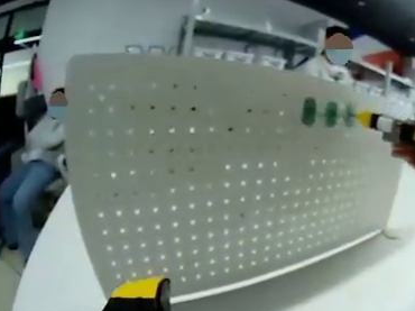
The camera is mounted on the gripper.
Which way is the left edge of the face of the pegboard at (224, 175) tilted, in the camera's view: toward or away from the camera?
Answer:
toward the camera
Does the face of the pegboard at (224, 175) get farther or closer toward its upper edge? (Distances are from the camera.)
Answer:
closer
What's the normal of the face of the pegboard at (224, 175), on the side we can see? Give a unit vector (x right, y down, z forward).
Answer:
(0.28, 0.25, -0.93)
